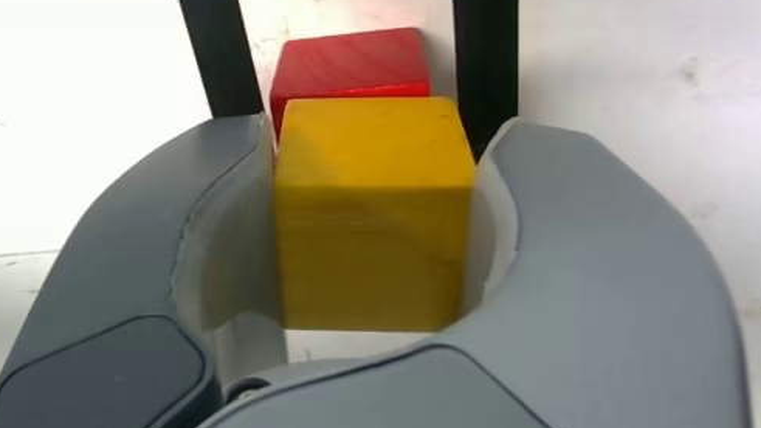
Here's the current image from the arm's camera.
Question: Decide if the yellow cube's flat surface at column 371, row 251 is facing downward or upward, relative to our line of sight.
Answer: down

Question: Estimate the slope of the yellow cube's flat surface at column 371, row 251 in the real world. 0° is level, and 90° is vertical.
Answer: 6 deg

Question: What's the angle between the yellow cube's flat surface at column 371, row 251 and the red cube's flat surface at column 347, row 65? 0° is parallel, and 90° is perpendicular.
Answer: 83 deg

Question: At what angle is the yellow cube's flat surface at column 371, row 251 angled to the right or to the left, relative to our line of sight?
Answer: right by 2 deg

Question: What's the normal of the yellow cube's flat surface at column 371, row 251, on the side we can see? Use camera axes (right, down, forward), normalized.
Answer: x=0.04, y=0.51, z=-0.86

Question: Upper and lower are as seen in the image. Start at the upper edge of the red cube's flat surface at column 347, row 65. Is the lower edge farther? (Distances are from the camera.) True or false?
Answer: false

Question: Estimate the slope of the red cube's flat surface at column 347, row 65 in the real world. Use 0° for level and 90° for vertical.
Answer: 89 deg

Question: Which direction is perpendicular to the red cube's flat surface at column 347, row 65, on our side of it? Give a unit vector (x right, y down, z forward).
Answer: x=-0.03, y=-0.79, z=-0.61

